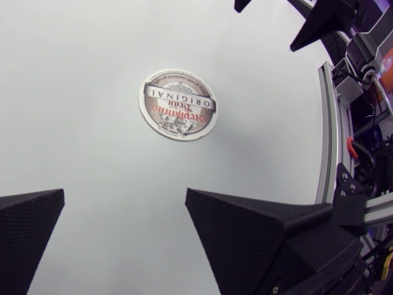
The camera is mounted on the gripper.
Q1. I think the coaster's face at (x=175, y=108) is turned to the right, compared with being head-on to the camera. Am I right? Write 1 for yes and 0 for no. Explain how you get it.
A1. Normal (right, down, forward): x=0.34, y=-0.32, z=-0.88
Result: 1

